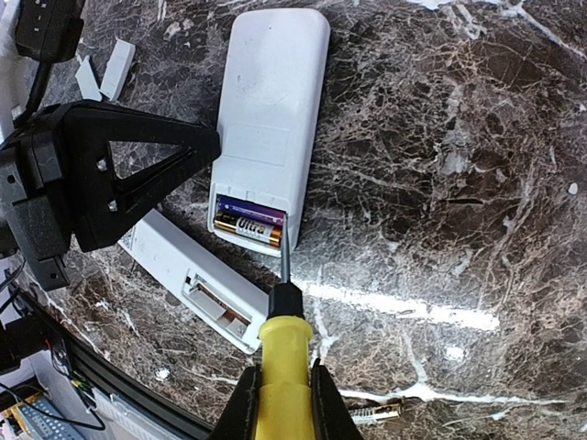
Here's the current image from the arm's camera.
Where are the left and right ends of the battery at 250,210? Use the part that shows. 216,201 and 284,219
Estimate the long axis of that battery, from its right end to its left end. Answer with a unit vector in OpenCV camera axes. x=-0.91, y=-0.25, z=0.33
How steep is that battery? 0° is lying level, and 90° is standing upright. 1°.
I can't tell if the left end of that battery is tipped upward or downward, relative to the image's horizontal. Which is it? Up.
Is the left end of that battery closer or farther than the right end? Farther.
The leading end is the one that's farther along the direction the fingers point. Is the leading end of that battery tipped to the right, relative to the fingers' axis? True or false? False.
